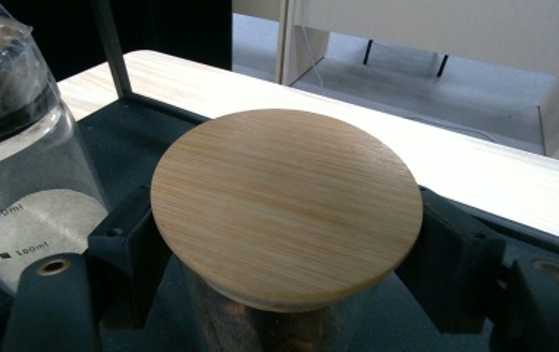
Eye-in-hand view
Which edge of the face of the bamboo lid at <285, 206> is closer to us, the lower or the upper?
Lower.
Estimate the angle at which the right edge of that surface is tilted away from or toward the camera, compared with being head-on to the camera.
Away by 7°.
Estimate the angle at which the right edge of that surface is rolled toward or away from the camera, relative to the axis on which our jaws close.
0°.
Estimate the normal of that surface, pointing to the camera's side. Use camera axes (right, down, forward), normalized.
[0.07, -0.71, -0.70]
